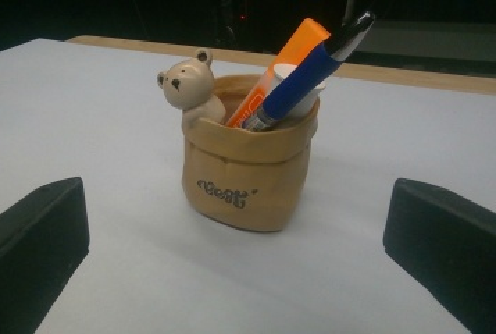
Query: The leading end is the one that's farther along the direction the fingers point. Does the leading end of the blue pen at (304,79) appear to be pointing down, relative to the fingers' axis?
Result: yes
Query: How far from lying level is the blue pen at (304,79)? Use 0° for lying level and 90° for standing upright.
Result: 53°
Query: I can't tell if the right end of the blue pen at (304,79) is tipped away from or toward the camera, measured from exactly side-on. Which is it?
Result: toward
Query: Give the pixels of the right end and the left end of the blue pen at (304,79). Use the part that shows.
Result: (372,13) and (248,133)
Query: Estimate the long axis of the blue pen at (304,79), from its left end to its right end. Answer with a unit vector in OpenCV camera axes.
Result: [0.53, -0.43, -0.73]
